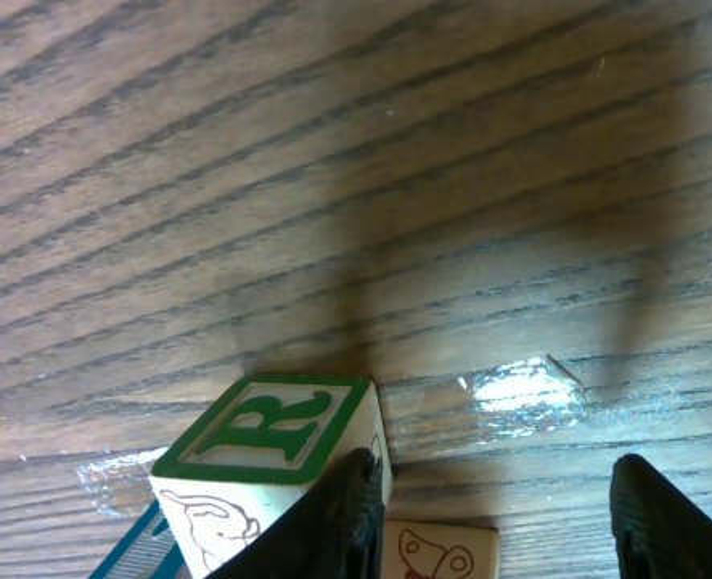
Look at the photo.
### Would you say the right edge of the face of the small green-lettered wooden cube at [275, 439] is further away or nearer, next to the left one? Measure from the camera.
nearer

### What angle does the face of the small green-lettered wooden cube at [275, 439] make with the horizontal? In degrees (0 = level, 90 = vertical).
89 deg

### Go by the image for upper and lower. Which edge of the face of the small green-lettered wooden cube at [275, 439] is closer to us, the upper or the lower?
lower

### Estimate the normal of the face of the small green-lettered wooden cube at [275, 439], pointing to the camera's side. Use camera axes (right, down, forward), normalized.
[-0.16, -0.88, -0.44]

